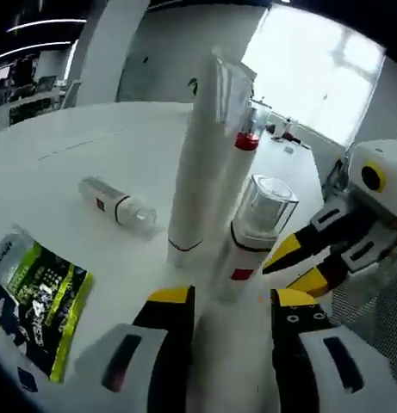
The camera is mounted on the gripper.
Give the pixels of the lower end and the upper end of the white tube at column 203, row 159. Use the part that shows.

column 179, row 266 and column 238, row 55

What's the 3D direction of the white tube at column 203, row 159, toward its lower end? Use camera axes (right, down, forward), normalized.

x=-0.21, y=0.79, z=0.58

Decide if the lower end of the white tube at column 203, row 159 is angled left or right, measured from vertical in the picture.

left

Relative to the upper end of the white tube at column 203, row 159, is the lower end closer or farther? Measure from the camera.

farther

